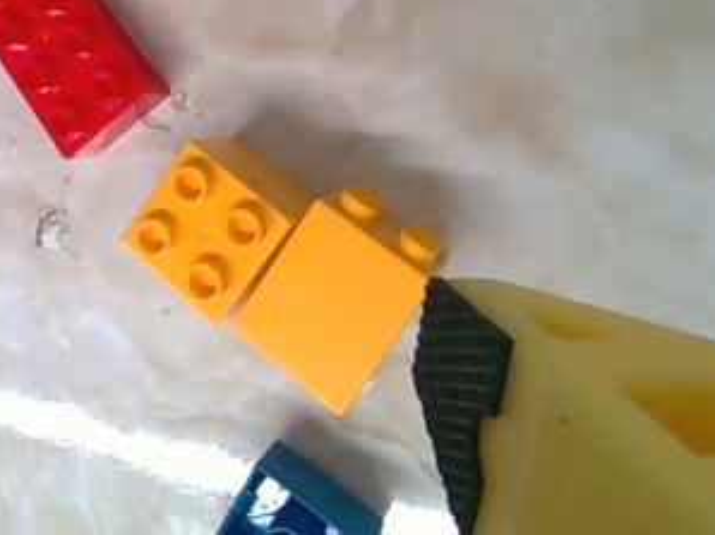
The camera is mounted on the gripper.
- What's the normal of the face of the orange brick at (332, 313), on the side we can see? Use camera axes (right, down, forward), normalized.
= (-0.15, 0.18, -0.97)
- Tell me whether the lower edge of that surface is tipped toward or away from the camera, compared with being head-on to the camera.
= Away from the camera
